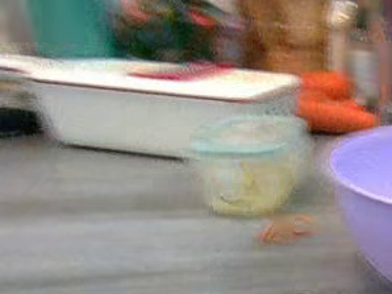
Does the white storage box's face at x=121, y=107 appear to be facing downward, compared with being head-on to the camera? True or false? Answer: True.
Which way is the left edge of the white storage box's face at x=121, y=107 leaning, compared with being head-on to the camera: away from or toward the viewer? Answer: Away.
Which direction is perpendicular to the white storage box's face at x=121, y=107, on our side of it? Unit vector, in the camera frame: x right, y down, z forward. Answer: x=-0.57, y=0.33, z=-0.76
